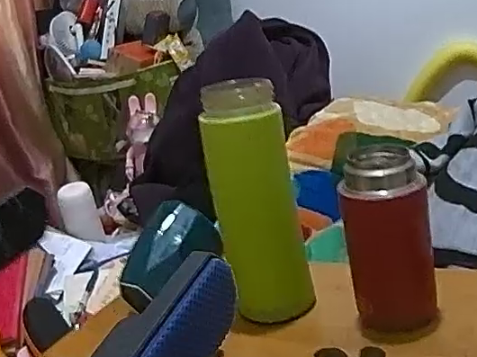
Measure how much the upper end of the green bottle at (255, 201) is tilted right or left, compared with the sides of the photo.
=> Left by 11 degrees
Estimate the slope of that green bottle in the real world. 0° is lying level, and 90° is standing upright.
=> 88 degrees
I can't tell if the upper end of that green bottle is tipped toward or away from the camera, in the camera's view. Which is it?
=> Toward
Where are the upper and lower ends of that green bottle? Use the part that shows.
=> (235, 80) and (282, 321)
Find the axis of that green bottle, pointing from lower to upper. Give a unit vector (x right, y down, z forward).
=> x=-0.17, y=-0.95, z=-0.26
